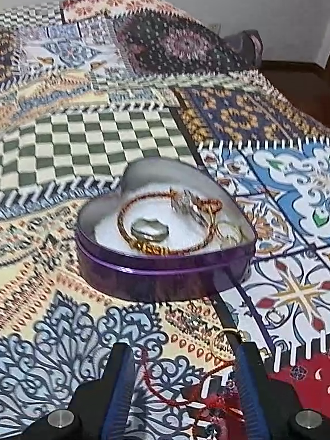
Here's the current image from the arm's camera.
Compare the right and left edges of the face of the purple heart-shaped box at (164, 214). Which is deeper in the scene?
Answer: Right
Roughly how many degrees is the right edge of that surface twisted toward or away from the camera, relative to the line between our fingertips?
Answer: Away by 8 degrees
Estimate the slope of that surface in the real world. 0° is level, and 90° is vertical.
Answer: 2 degrees
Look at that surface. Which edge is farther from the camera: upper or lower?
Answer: Upper
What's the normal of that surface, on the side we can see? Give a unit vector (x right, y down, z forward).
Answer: (0.11, -0.72, -0.68)
